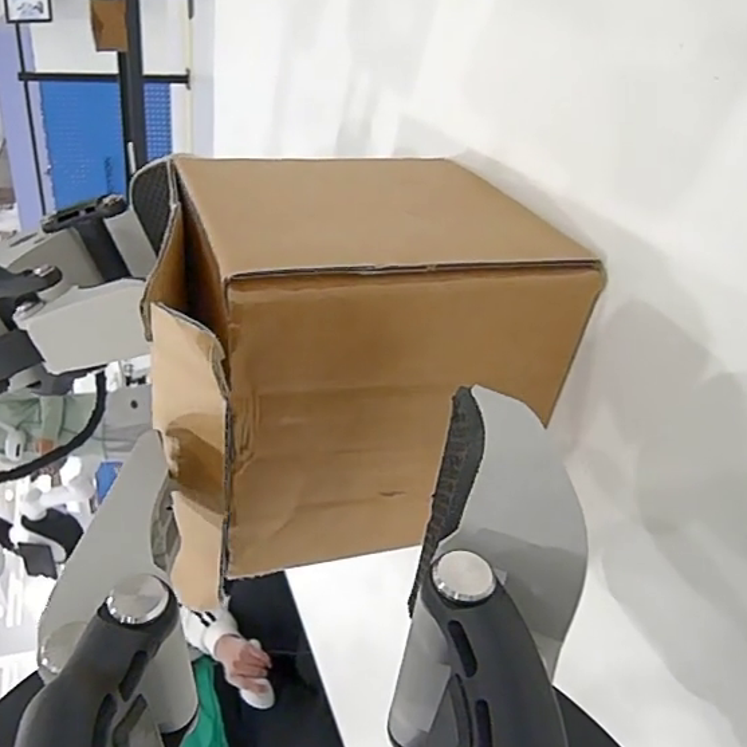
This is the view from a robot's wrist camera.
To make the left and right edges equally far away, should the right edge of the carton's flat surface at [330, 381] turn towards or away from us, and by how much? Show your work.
Normal (right, down, forward): x=0.33, y=0.54, z=-0.77
Result: Turn it 20 degrees towards us

